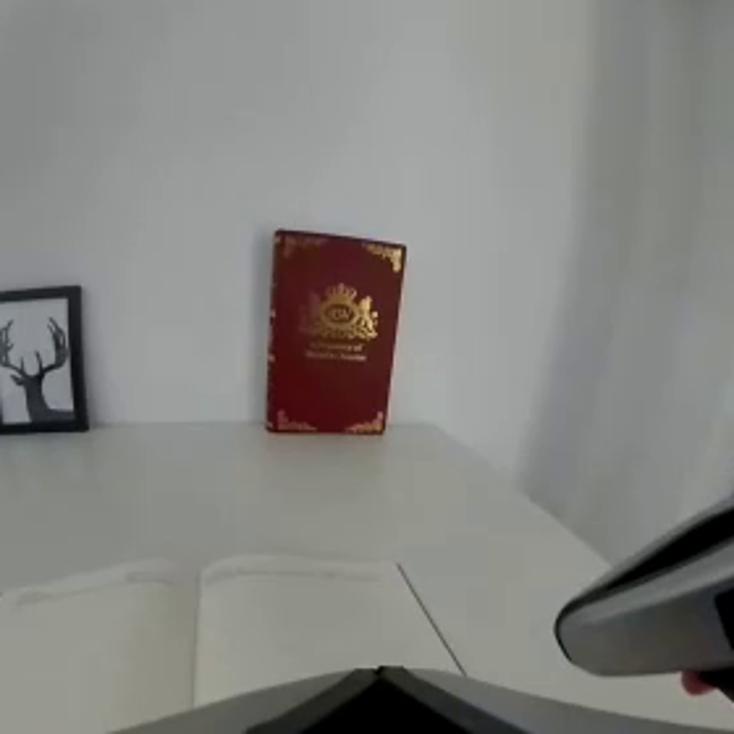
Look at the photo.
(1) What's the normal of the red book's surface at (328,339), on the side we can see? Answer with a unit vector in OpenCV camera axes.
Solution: x=0.22, y=0.16, z=-0.96
